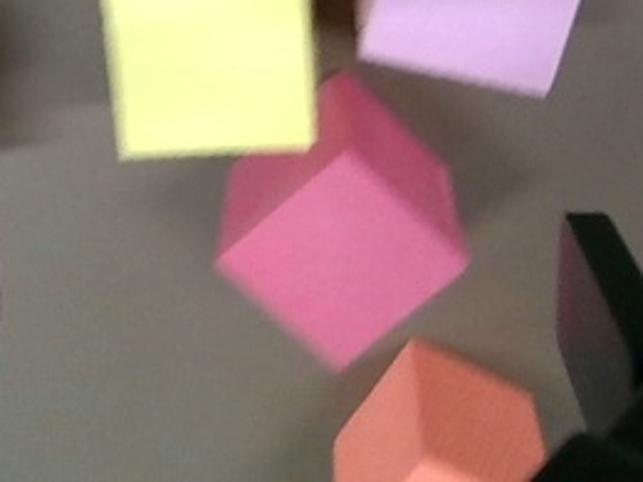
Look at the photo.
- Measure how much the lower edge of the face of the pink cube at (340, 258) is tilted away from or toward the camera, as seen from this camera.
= 36° away from the camera
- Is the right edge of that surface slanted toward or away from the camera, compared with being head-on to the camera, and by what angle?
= 2° away from the camera
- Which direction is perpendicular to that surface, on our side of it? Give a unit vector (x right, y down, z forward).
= x=0.01, y=0.57, z=-0.82
